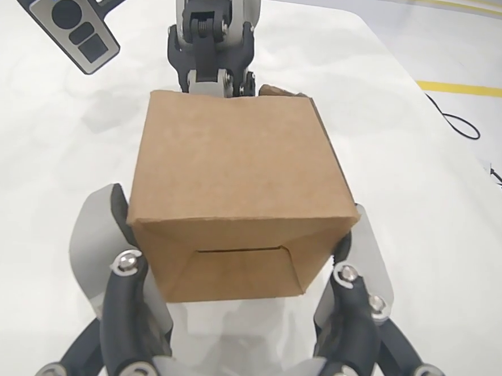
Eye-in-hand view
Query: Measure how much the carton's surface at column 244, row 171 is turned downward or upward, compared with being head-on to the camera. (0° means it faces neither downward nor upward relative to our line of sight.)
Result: 43 deg up
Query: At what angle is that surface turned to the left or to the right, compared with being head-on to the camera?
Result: 6 deg right
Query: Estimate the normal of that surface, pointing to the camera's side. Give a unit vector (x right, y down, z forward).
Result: (0.10, -0.64, -0.77)
